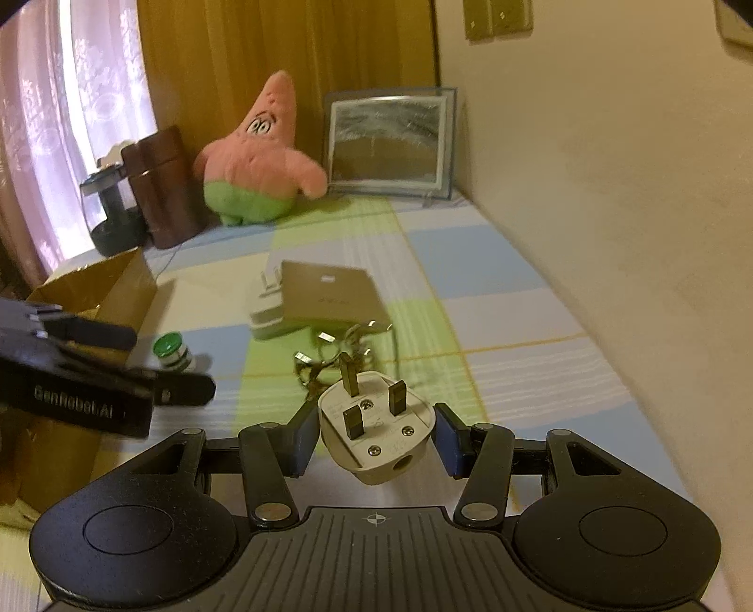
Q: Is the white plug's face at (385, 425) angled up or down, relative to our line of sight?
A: Up
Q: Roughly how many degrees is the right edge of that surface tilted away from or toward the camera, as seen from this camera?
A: Toward by 2°
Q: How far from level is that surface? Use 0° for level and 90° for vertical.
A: 5°
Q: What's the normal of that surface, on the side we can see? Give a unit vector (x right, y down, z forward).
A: x=-0.05, y=-0.74, z=-0.67
